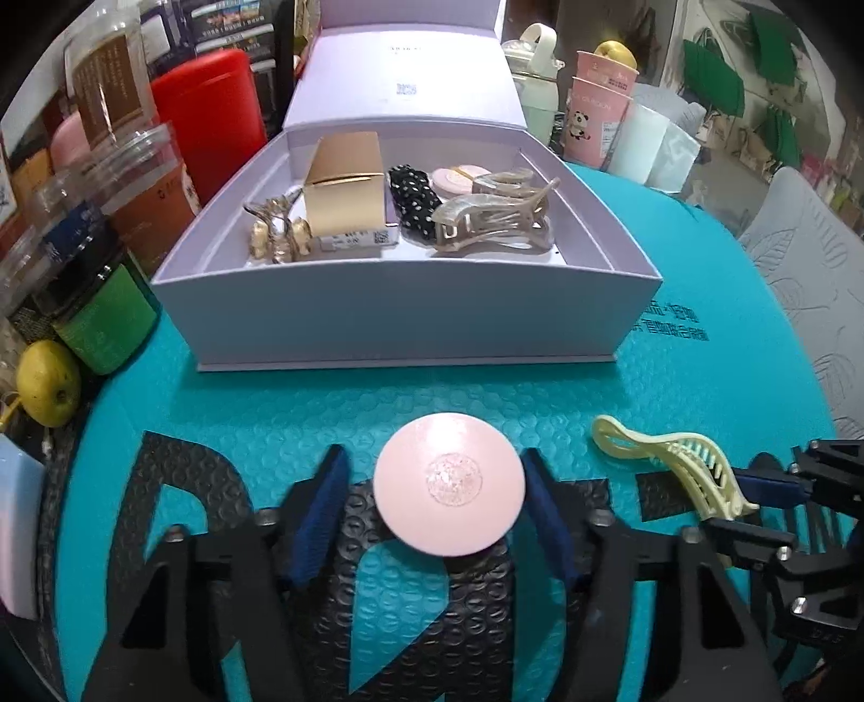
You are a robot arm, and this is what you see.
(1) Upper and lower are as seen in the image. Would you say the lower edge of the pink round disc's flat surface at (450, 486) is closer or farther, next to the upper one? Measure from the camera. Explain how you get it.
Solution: Normal (right, down, forward): (0.02, -0.53, -0.85)
Result: Closer.
